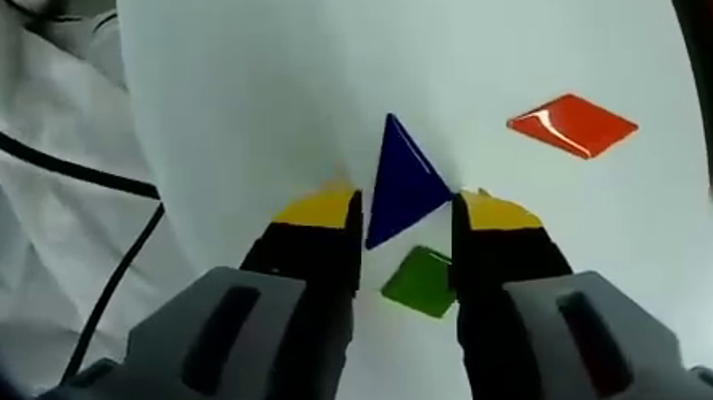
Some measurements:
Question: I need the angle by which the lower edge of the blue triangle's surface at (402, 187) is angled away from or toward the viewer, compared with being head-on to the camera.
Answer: 18 deg away from the viewer

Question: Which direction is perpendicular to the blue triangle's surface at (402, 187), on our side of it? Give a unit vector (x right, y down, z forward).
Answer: x=-0.14, y=0.35, z=-0.93

